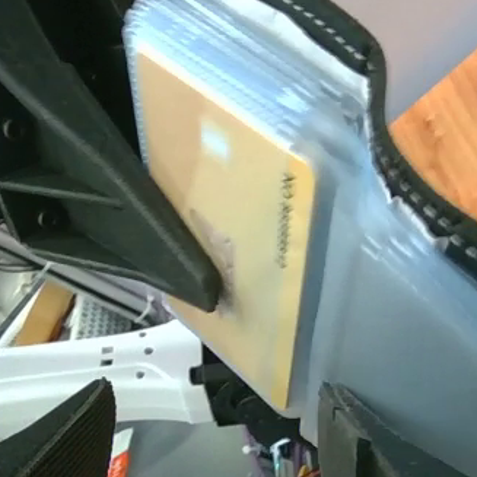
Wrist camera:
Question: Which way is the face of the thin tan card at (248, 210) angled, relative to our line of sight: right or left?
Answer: left

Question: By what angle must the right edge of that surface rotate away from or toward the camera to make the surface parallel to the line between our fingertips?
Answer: turn it 46° away from the camera

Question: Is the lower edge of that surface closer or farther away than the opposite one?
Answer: farther away

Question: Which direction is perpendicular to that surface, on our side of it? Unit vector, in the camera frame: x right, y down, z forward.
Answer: [-0.73, 0.47, -0.50]

